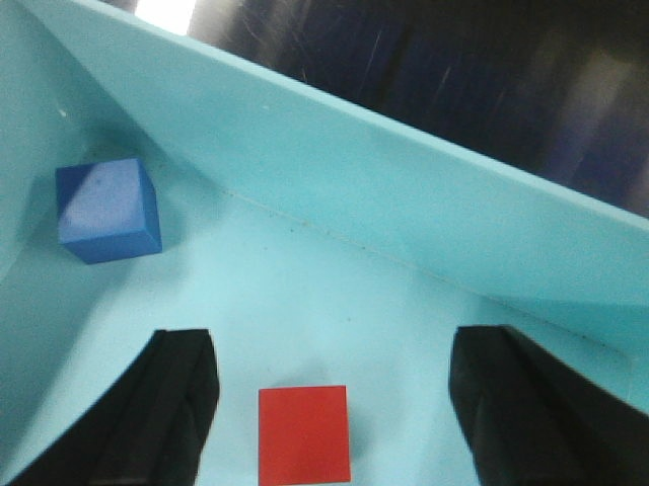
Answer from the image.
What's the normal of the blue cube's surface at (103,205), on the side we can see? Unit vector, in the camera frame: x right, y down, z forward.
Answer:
(0.09, -0.33, -0.94)
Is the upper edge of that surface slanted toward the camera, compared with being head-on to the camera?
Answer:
No
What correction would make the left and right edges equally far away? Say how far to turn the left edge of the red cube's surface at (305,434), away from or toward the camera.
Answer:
Turn it away from the camera by 3 degrees
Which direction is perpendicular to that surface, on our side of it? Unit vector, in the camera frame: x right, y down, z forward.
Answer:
(0.08, -0.37, -0.93)
